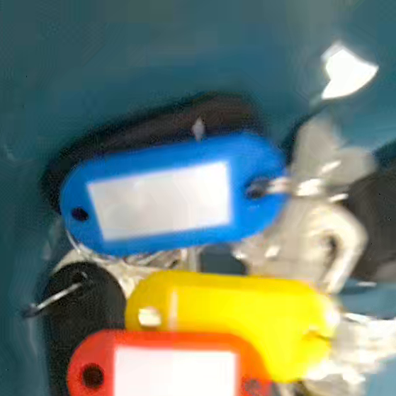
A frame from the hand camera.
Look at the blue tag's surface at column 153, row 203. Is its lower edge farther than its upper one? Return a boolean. True
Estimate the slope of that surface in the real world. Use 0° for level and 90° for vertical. 21°
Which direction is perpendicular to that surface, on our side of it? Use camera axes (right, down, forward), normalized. x=-0.05, y=0.22, z=-0.97
